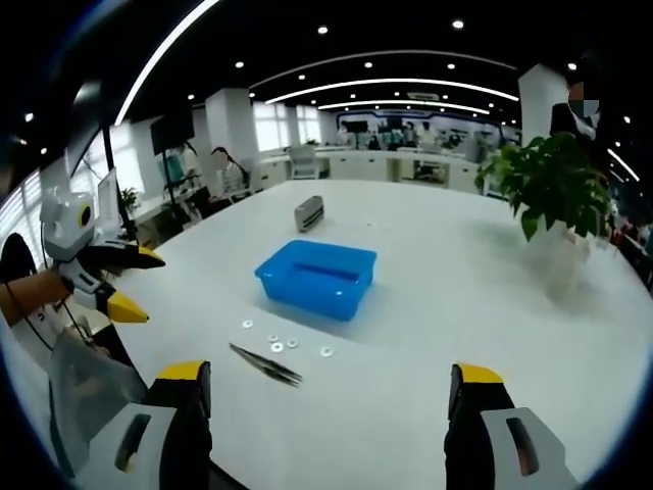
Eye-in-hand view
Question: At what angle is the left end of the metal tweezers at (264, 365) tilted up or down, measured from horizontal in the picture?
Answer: 28 degrees up

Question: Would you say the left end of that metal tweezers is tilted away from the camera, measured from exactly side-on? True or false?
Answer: true

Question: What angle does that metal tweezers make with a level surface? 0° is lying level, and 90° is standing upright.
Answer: 0 degrees

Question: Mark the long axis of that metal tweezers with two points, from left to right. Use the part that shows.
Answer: (229, 344) and (301, 383)

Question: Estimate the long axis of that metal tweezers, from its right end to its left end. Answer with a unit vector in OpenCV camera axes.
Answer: [-0.89, -0.14, 0.43]

